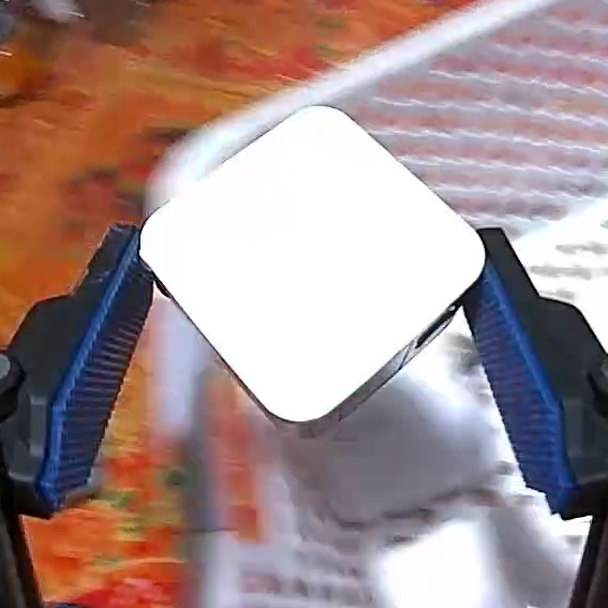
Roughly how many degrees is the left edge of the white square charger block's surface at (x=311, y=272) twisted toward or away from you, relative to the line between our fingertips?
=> Away by 7°
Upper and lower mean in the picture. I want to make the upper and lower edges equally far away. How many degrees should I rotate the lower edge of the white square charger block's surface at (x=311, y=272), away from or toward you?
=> Turn it away from me by 21°
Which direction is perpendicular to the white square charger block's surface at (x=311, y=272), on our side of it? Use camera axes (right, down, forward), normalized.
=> (-0.11, -0.32, -0.94)
